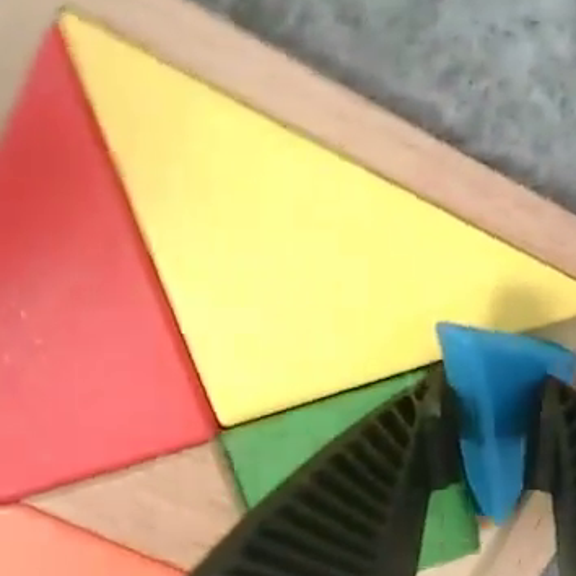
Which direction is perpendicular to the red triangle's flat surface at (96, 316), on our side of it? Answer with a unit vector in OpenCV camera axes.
(-0.23, 0.16, -0.96)
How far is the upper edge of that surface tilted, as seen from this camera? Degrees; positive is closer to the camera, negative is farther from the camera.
12
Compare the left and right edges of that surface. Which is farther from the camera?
left
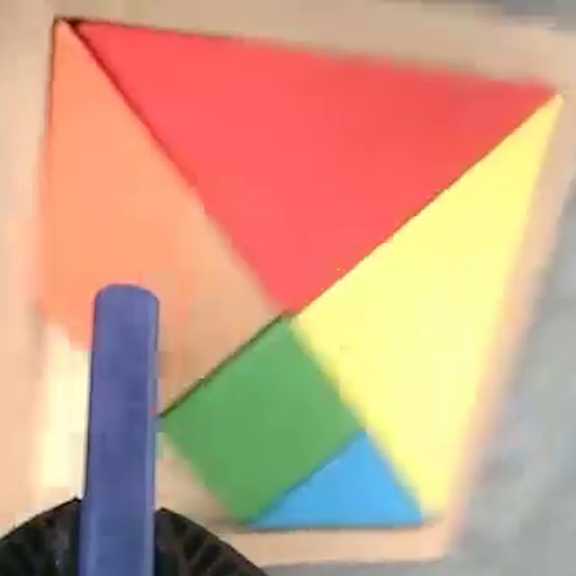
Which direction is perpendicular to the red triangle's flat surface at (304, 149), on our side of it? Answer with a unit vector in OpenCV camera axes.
(0.46, 0.24, -0.86)
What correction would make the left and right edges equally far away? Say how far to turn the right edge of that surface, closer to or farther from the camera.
turn it closer to the camera by 28°
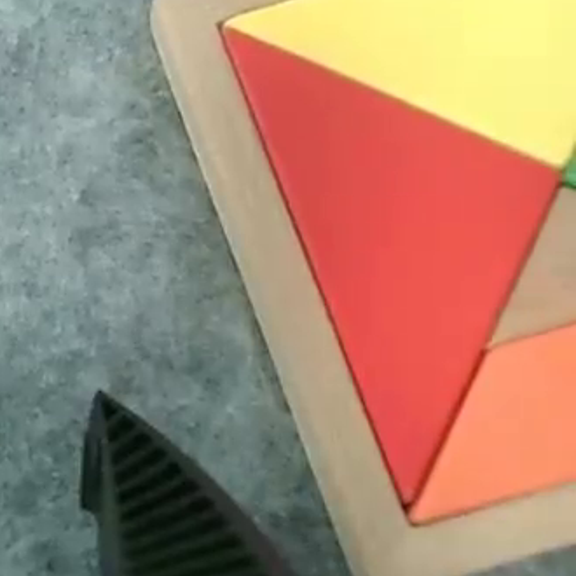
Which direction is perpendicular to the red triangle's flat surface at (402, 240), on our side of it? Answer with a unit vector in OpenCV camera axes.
(0.31, -0.18, -0.93)
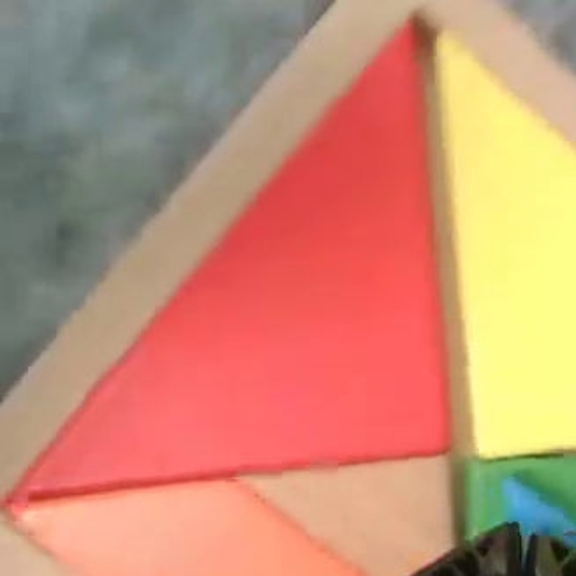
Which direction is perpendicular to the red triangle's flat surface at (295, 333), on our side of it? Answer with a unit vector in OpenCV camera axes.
(-0.18, -0.14, -0.97)
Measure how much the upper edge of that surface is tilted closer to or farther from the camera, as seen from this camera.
farther by 5°
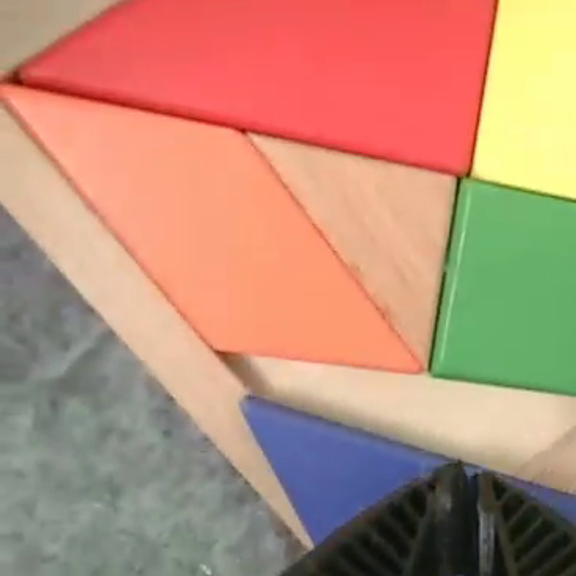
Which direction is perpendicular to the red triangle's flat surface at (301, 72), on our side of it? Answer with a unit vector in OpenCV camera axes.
(0.00, -0.01, -1.00)
